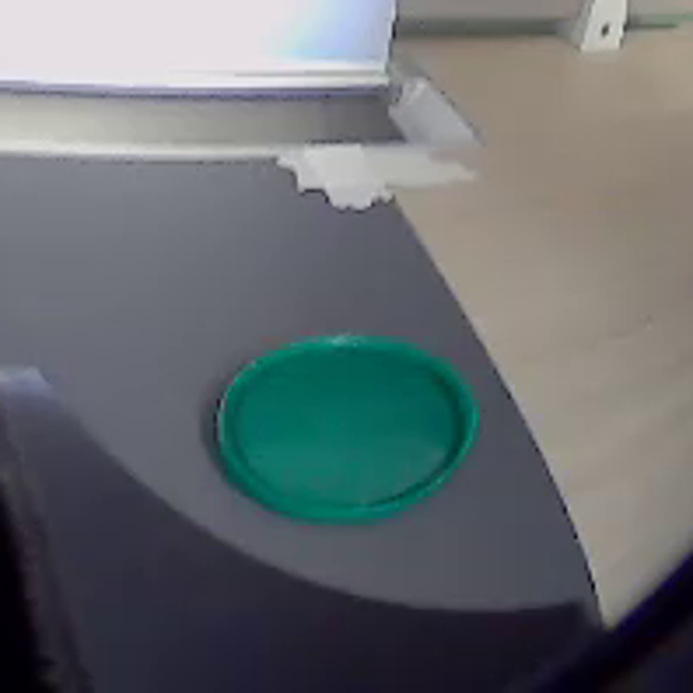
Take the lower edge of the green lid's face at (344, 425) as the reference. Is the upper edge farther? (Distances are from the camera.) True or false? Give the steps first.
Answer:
Normal (right, down, forward): [0.25, -0.71, -0.65]
Result: True
